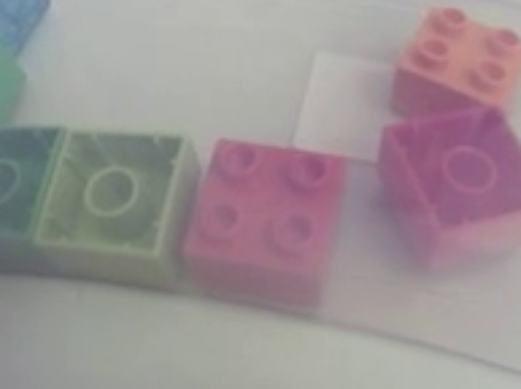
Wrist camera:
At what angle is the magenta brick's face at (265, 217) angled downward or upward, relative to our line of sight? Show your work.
Normal (right, down, forward): [-0.06, -0.43, -0.90]
Result: Up by 24°

